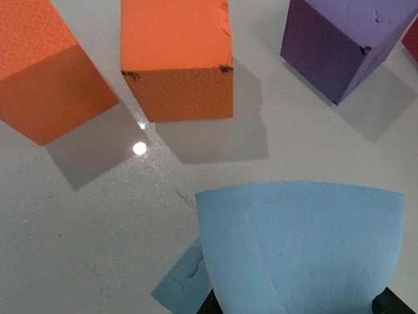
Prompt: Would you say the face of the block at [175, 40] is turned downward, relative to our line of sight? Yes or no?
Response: no

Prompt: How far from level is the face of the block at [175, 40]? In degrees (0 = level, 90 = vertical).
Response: 1°

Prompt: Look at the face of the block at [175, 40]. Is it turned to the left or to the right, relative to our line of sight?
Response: left

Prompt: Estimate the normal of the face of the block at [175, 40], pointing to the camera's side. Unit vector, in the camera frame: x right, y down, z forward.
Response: [-0.08, -0.36, -0.93]

